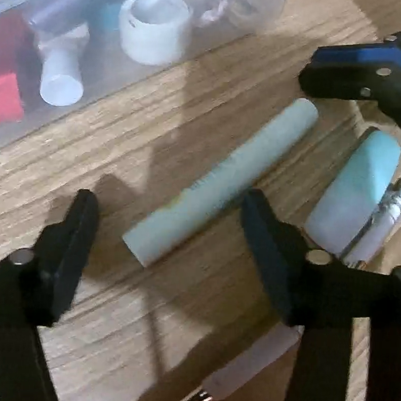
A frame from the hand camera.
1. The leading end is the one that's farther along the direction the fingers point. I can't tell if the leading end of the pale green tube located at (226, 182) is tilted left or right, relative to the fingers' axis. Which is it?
right
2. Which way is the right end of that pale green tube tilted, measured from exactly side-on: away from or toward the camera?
away
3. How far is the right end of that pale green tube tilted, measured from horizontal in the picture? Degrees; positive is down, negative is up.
-39
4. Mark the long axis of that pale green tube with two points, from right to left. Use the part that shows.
(313, 105) and (133, 253)
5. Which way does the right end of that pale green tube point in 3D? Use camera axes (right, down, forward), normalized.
(0.75, -0.60, 0.29)
